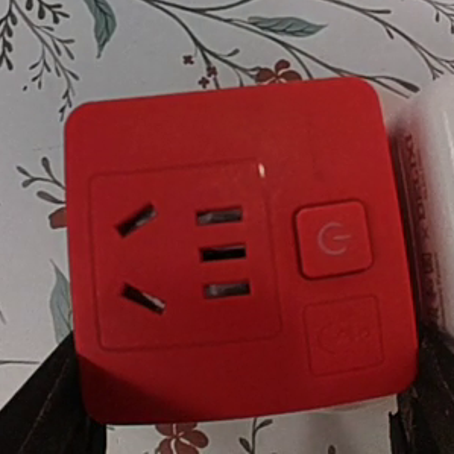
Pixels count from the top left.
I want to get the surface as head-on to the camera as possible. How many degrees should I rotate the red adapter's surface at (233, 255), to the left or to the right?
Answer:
0 degrees.
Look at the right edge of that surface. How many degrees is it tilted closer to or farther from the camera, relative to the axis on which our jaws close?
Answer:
Farther from the camera by 2 degrees.
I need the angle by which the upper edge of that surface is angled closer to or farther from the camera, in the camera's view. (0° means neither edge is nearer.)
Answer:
Farther from the camera by 1 degree.
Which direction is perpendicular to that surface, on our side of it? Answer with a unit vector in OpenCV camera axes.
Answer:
(-0.01, -0.07, -1.00)
